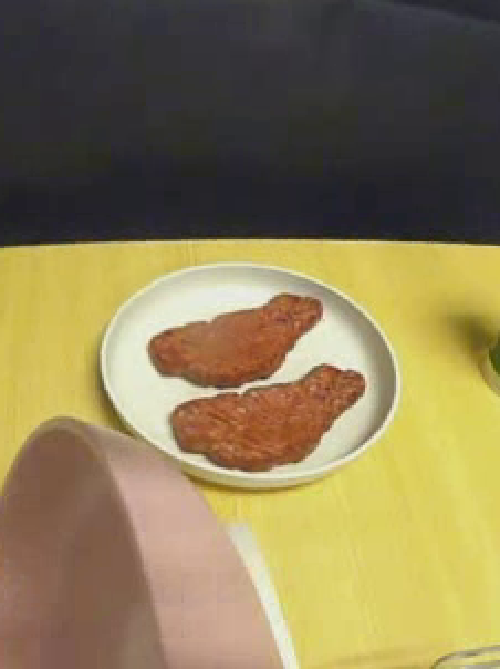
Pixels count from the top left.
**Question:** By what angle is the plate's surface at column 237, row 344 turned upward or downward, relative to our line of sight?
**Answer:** Upward by 44°

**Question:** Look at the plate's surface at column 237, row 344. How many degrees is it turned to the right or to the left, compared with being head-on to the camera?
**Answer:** To the right by 4°

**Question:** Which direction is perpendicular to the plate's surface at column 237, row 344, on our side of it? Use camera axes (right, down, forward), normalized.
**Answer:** [0.07, -0.70, -0.71]

